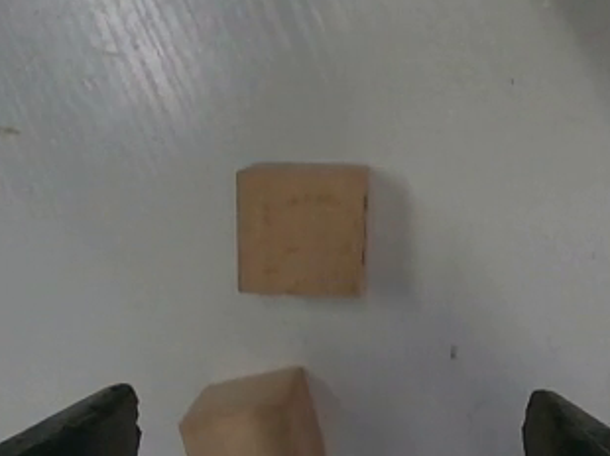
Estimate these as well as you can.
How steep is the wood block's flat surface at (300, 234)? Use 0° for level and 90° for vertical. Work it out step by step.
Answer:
Normal (right, down, forward): (-0.12, 0.15, -0.98)
Up: (-0.13, 0.15, -0.98)
Result: 0°
